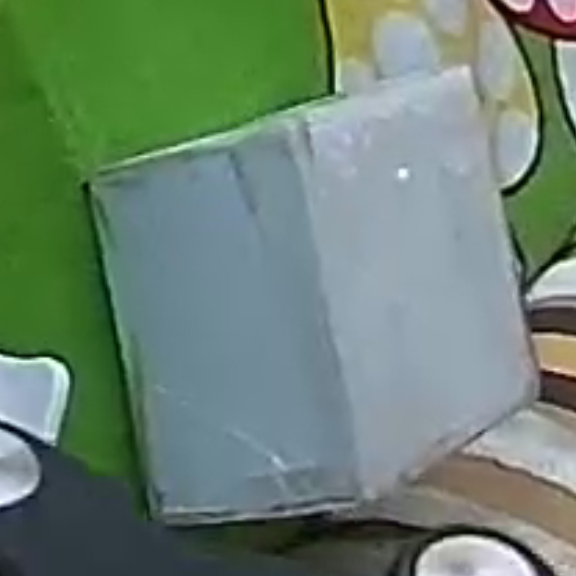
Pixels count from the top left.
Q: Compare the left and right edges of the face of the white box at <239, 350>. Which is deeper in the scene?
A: left
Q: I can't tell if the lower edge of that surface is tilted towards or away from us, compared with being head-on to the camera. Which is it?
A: away
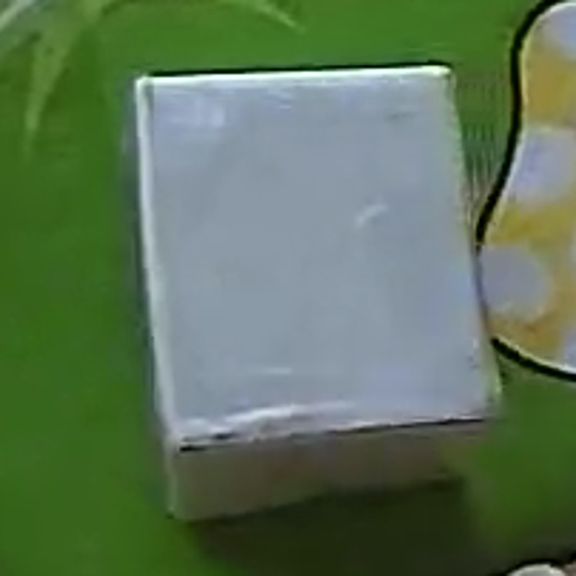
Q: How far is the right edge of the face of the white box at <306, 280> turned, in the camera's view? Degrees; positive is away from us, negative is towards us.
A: 3
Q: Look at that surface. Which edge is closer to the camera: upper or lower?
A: lower
